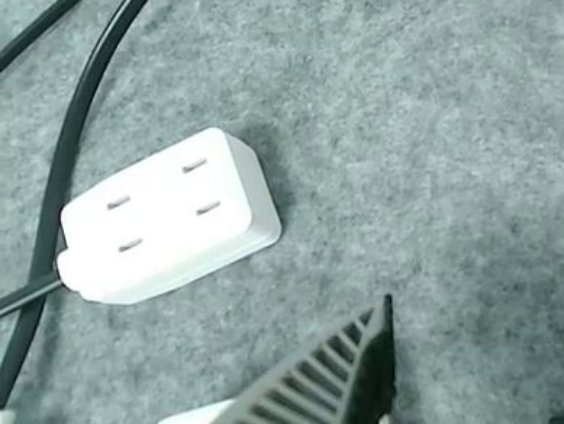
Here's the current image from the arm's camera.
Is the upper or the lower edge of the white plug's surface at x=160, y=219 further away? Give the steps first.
Normal (right, down, forward): x=-0.43, y=-0.16, z=-0.89
Result: The upper edge

